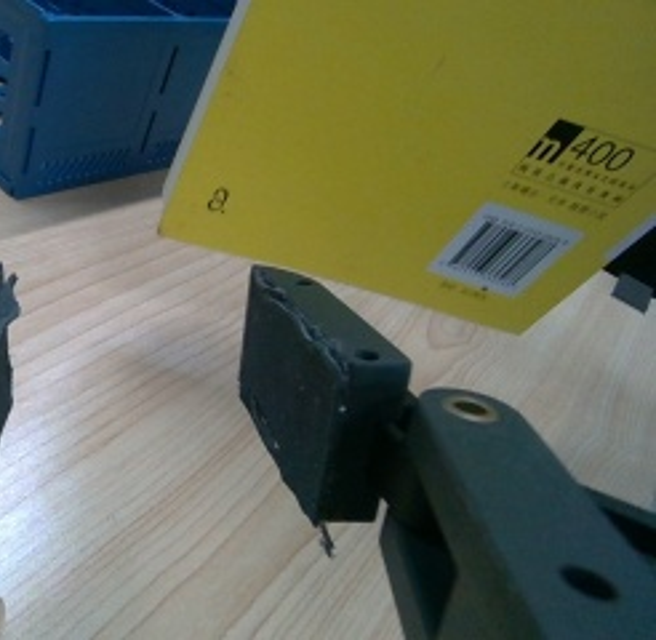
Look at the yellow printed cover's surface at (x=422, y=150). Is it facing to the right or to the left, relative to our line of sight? right
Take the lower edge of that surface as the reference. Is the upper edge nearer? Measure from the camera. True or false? true
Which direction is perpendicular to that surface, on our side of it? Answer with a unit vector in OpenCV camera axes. [0.14, 0.65, -0.75]
